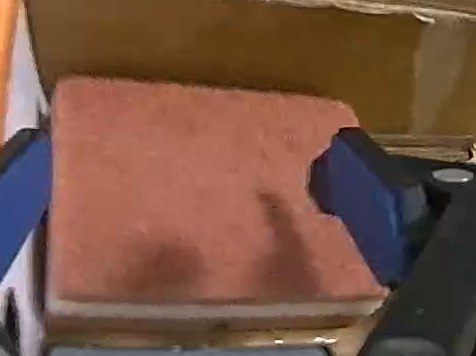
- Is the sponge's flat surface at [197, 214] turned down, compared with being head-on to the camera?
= nope
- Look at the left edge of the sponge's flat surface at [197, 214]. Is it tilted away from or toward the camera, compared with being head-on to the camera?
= toward the camera
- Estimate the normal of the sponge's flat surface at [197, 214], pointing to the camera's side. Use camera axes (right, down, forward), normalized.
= (0.31, -0.44, -0.84)
